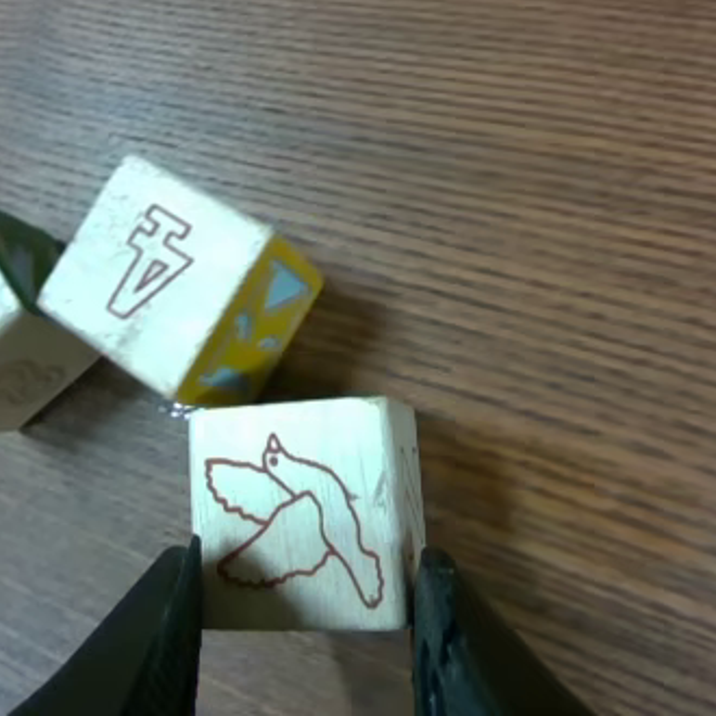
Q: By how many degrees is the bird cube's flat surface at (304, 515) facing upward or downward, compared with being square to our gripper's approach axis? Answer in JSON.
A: {"direction": "up", "degrees": 34}
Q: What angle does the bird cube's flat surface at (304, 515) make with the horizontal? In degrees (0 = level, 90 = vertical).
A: 0°
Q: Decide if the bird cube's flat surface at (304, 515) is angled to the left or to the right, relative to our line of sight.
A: Left
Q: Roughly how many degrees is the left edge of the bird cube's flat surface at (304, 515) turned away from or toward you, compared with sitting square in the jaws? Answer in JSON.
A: {"direction": "away", "degrees": 16}
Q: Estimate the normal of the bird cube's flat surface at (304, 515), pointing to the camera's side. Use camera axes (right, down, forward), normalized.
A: [-0.22, -0.12, -0.97]
